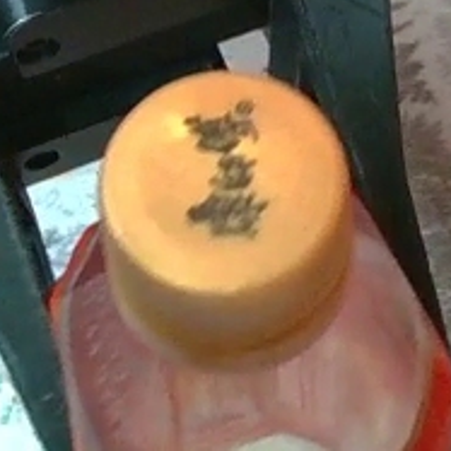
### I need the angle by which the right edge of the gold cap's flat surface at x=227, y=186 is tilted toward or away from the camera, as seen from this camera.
Toward the camera by 3 deg

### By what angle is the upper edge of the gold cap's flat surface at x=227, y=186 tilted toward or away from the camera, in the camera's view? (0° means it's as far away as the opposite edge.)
Away from the camera by 19 deg

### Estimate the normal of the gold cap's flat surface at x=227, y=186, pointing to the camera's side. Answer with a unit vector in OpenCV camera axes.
[-0.05, -0.29, -0.96]

